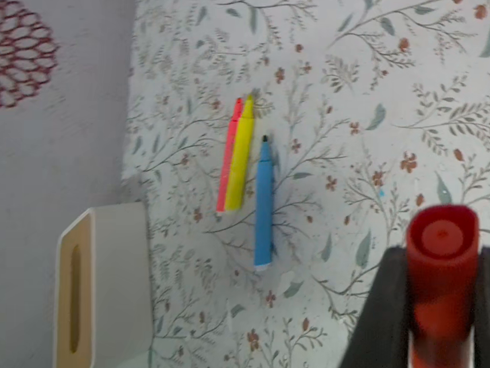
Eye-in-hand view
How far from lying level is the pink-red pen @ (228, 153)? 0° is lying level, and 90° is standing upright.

2 deg.

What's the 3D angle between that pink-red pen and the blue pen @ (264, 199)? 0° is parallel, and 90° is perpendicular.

12 deg.

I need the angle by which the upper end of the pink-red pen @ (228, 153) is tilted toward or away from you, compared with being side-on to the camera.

Toward me by 6 deg.

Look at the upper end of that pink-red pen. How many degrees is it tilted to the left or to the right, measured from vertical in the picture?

To the right by 10 deg.

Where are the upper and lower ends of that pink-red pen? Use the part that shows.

(238, 98) and (218, 211)

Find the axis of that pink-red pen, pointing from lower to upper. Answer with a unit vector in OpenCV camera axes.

(0.10, -0.98, -0.17)

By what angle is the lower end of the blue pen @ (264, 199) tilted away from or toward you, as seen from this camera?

Away from me by 3 deg.

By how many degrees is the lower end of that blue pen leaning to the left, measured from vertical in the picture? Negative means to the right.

1

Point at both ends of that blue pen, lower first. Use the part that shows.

(262, 270) and (265, 135)

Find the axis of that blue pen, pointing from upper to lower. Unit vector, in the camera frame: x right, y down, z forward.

(0.03, 1.00, 0.01)

